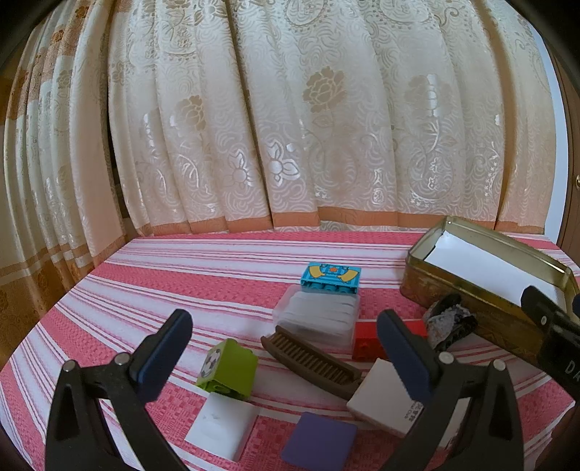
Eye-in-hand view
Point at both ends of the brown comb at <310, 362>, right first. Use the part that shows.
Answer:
<356, 389> and <264, 332>
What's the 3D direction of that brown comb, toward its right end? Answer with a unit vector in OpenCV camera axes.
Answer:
(0.74, 0.21, -0.64)
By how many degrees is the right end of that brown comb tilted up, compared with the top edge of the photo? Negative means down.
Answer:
-32
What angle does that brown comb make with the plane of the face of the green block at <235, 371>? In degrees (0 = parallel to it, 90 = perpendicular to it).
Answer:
37 degrees.
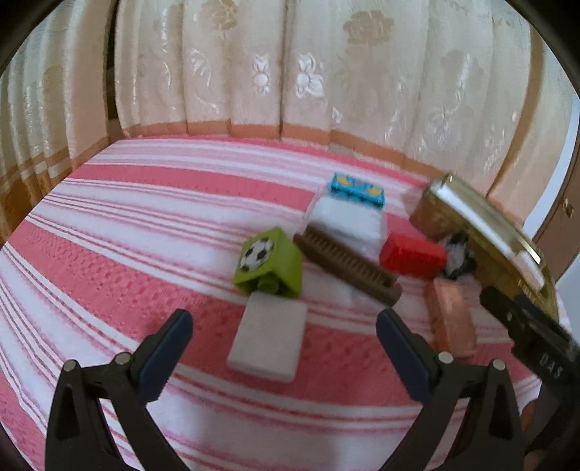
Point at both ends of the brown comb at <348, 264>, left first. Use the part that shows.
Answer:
<297, 230> and <399, 299>
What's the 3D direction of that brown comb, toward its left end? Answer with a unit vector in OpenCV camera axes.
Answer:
(-0.77, -0.51, 0.39)
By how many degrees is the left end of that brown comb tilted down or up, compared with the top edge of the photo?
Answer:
34 degrees up.
